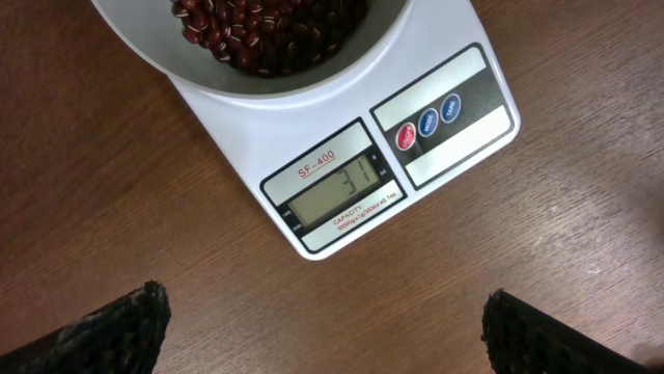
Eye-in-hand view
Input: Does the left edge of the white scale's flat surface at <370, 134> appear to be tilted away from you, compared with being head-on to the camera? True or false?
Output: false
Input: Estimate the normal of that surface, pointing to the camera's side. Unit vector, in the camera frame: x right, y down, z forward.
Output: (0.09, 0.28, -0.96)
